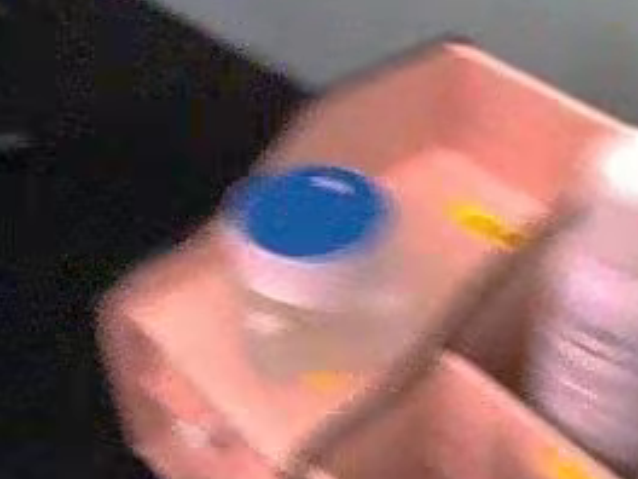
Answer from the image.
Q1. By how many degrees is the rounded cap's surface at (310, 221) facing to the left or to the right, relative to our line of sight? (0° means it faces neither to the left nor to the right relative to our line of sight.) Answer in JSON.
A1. {"direction": "left", "degrees": 5}

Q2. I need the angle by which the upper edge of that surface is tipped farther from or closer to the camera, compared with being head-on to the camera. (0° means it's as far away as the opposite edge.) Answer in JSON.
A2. {"direction": "farther", "degrees": 50}

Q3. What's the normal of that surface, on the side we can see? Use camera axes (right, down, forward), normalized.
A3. (-0.05, -0.75, -0.66)

